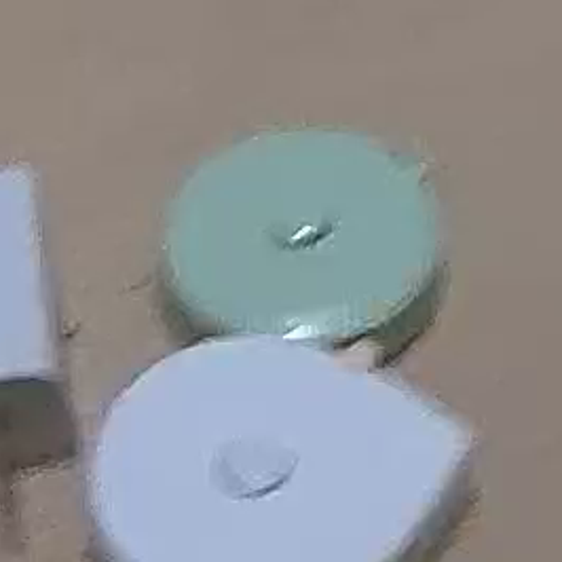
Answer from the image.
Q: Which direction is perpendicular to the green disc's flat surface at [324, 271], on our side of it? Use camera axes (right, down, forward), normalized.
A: [-0.07, -0.62, -0.78]
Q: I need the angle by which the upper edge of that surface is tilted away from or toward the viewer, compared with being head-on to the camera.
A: Away by 39 degrees.
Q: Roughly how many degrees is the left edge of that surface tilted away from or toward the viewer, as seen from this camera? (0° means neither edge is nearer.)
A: Away by 3 degrees.
